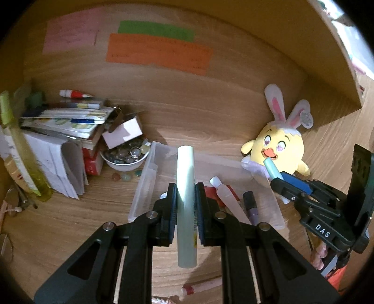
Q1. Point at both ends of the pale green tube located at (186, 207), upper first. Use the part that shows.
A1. (186, 145) and (186, 268)

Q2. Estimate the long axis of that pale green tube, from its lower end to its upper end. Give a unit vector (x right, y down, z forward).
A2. x=0.00, y=-0.87, z=0.49

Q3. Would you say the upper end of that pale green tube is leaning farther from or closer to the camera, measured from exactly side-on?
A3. Farther.

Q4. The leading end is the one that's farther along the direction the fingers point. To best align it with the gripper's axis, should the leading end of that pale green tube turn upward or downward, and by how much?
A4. Turn it down by 45°.

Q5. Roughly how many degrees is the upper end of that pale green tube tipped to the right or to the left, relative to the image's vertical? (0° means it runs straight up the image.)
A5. 0°.

